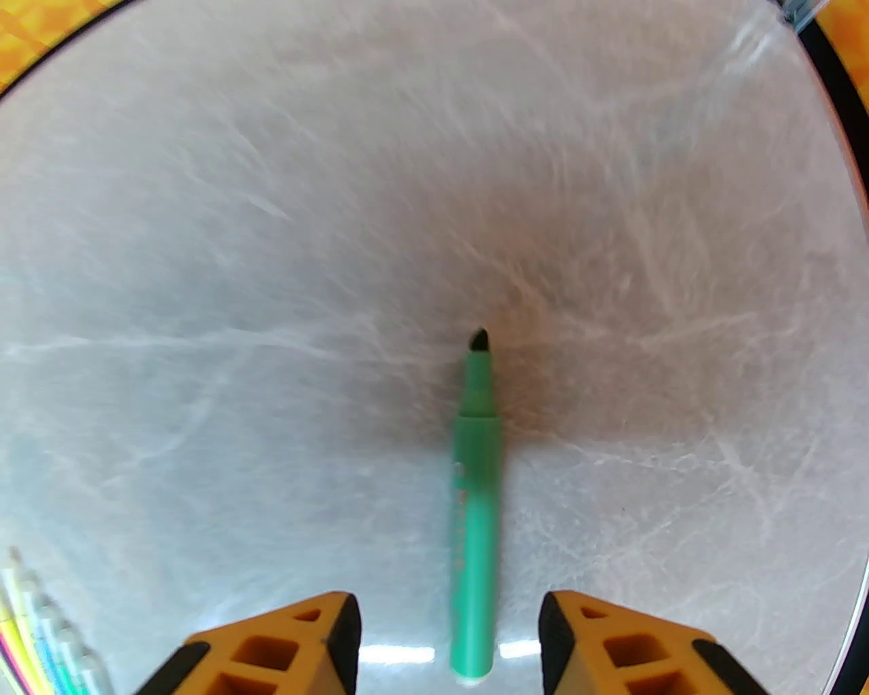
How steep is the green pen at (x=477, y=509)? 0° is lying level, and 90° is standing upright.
3 degrees
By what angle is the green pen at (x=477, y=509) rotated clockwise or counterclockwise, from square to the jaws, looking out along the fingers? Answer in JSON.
{"direction": "CW", "degrees": 1}
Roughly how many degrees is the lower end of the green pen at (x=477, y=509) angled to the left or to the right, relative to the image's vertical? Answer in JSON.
{"direction": "left", "degrees": 1}
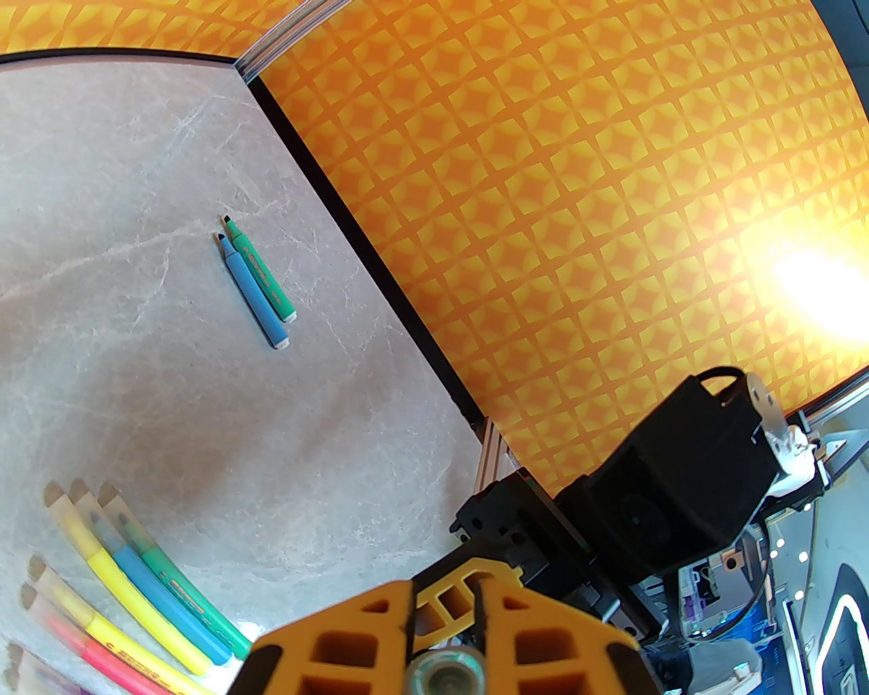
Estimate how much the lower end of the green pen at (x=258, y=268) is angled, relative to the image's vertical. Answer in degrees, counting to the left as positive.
-33
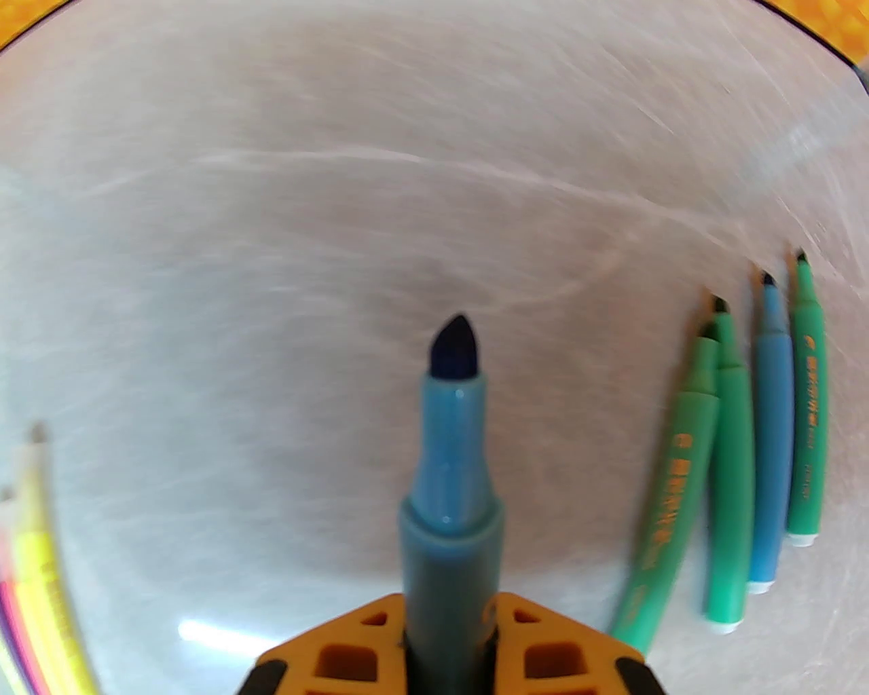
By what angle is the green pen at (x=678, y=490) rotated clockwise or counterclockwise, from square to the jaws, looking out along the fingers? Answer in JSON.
{"direction": "CW", "degrees": 19}
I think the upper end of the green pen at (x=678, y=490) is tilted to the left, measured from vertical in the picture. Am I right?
no
